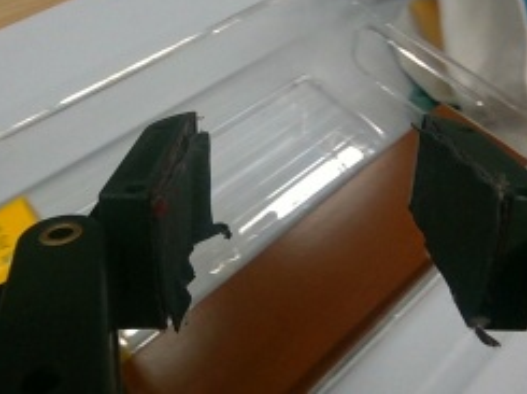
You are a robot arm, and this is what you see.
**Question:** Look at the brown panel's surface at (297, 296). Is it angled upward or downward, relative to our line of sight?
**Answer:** upward

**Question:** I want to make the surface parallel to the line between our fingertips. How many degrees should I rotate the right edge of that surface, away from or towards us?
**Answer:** turn it away from us by 1 deg

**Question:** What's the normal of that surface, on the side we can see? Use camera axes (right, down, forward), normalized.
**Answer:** x=-0.01, y=-0.52, z=-0.85

